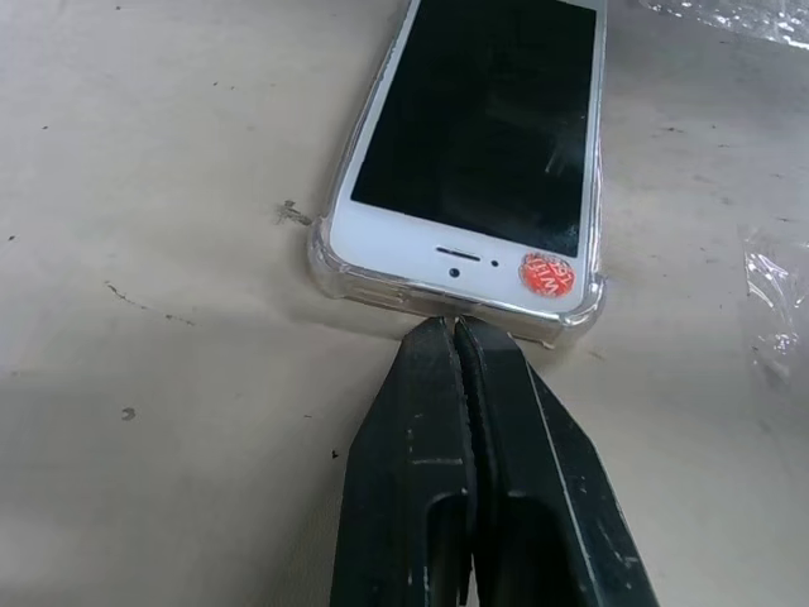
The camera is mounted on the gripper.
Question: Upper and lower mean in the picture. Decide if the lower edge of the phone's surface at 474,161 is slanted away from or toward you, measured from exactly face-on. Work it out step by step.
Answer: Normal (right, down, forward): (0.11, -0.47, -0.88)
Result: Toward me.

